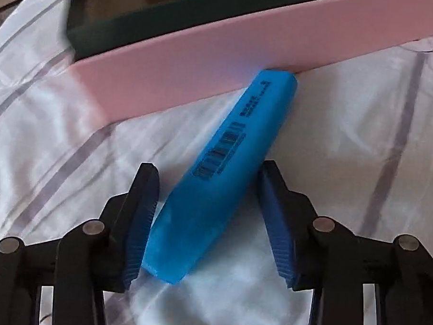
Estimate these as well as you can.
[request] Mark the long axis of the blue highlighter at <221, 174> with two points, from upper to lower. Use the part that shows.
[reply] <284, 69> and <154, 275>
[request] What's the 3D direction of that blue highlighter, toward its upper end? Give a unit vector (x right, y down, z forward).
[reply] (0.51, -0.81, 0.29)
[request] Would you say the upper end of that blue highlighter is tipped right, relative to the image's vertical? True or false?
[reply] true
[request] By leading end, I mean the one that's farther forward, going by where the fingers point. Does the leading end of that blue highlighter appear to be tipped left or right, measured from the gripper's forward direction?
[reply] right
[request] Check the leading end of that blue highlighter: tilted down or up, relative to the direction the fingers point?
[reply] up
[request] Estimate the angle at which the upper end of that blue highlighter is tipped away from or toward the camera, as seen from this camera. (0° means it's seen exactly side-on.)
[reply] 18° away from the camera
